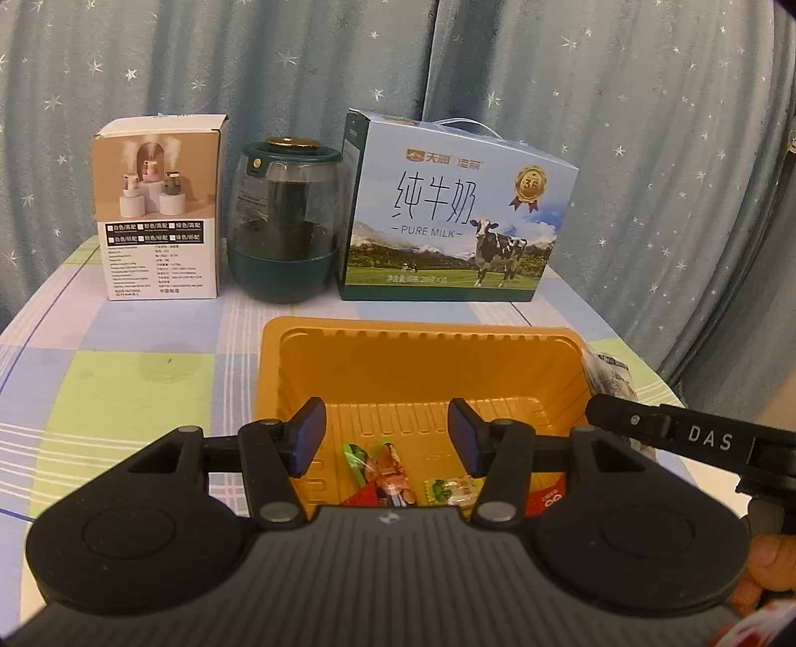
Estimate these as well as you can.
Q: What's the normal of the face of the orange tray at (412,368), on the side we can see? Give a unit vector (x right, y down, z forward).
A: x=0.23, y=0.45, z=-0.86
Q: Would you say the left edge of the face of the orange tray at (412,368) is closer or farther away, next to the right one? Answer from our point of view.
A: closer
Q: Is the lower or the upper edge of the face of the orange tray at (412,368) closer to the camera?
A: upper
